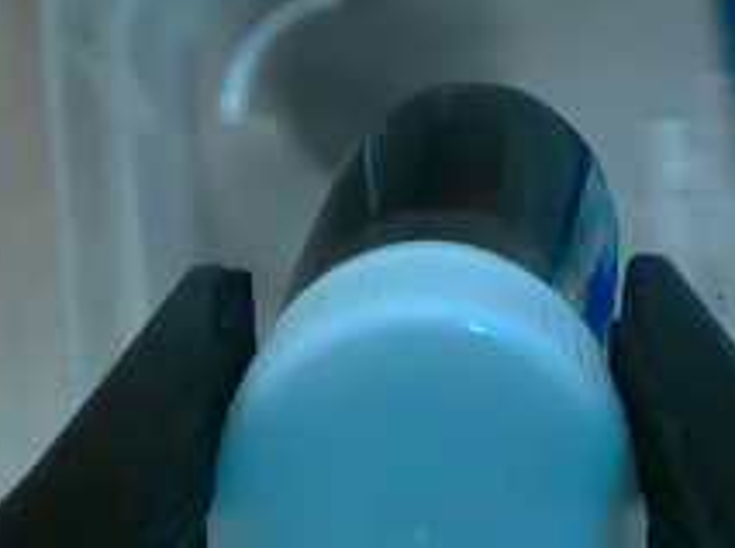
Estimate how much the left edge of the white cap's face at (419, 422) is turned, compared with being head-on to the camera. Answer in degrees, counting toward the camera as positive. 0
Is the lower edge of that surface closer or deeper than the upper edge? Deeper
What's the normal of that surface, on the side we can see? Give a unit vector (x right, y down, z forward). (-0.04, 0.29, -0.96)
